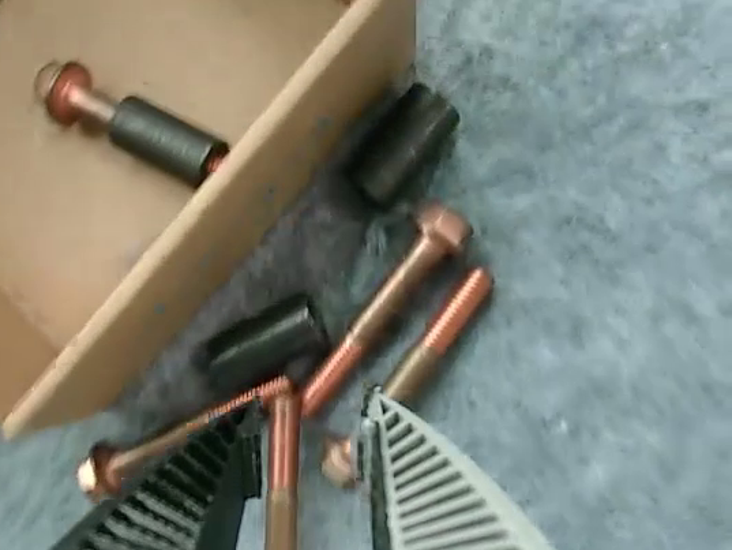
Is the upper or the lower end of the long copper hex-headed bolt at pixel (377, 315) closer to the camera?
upper
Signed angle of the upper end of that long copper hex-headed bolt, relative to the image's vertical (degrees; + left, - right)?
-38
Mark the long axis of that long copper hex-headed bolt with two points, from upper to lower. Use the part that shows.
(457, 213) and (301, 414)
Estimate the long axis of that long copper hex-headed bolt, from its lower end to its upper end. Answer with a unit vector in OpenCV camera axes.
x=0.60, y=-0.80, z=-0.09
